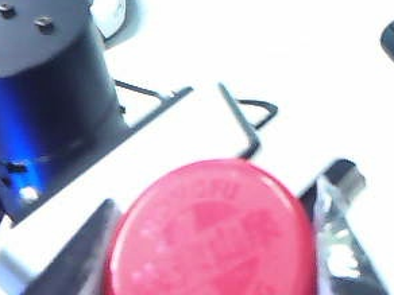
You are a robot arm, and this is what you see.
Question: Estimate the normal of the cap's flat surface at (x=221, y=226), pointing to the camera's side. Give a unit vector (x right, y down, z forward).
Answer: [-0.14, -0.60, -0.78]

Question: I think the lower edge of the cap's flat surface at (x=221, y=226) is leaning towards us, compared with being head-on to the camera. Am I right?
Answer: Yes

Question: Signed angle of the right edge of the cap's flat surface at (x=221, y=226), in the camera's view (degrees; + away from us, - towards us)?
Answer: -7

